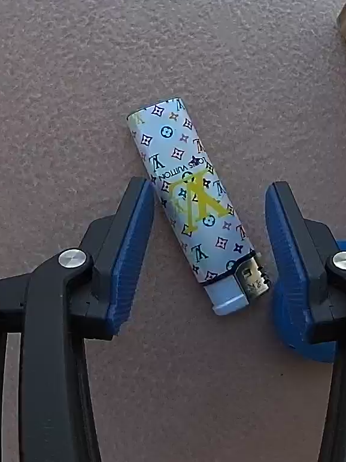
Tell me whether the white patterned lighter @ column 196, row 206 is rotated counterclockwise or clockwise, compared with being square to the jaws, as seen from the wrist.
Counterclockwise.
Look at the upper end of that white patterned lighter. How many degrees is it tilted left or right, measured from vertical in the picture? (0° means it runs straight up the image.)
Left by 26°.
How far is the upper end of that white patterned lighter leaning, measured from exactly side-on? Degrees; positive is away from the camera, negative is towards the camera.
2
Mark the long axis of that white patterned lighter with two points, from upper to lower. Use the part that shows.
column 149, row 105 and column 247, row 305
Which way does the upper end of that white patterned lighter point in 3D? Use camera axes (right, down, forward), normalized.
[-0.42, -0.91, 0.00]
